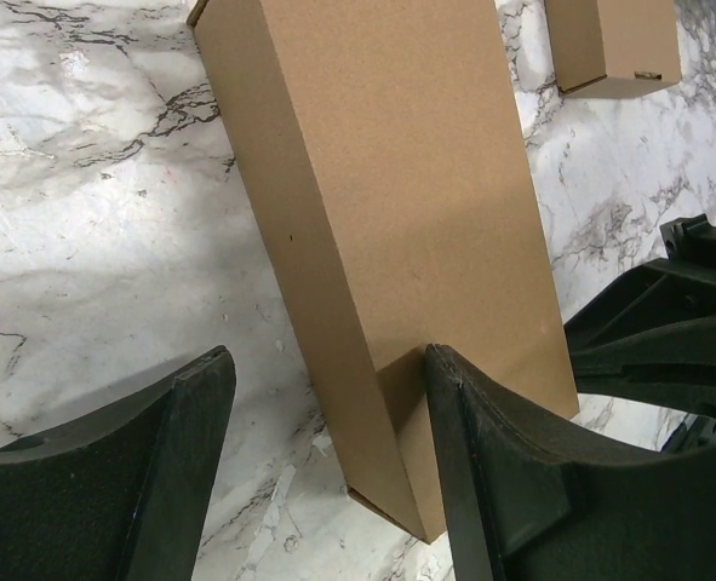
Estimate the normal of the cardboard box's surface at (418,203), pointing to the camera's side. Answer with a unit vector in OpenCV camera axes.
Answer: (0.56, 0.02, -0.83)
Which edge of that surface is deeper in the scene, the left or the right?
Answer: the right edge
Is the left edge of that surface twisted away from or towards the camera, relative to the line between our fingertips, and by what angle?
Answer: towards the camera by 33 degrees
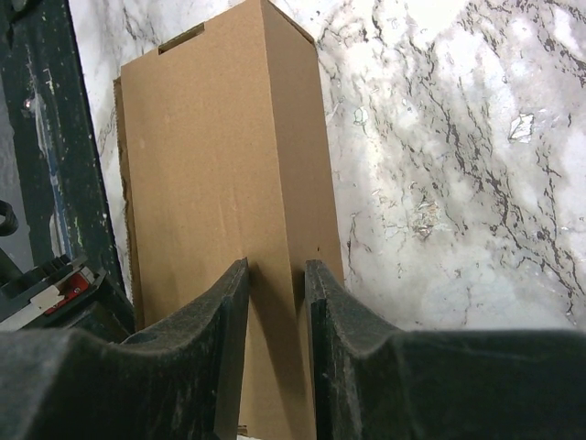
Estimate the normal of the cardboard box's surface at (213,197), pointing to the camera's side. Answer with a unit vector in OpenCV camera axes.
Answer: (-0.52, 0.03, -0.86)
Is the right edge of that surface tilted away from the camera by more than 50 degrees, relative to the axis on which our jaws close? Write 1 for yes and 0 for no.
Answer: 0
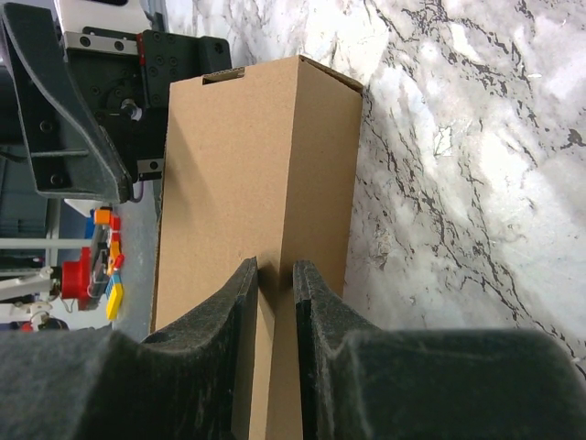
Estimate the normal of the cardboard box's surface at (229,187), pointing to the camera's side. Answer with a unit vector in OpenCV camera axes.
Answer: (-0.62, 0.01, -0.78)
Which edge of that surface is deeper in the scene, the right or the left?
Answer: the left edge
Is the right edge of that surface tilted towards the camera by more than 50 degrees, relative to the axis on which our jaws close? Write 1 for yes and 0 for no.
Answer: 0
